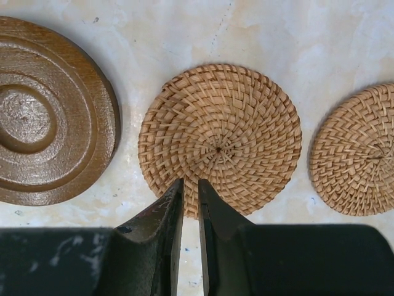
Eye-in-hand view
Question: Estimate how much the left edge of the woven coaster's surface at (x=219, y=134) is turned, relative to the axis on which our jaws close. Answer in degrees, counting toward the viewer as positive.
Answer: 3

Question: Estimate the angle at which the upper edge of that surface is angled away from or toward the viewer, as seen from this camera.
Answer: toward the viewer by 14°

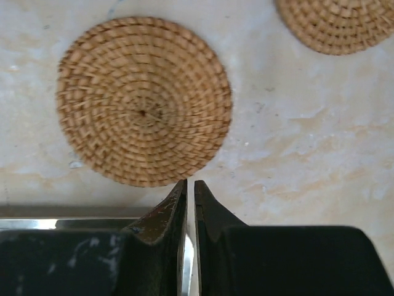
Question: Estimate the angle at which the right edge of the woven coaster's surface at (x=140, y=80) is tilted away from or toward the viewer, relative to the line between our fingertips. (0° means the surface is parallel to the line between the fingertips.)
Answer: away from the viewer by 5°

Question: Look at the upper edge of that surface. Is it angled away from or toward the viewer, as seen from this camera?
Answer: toward the viewer

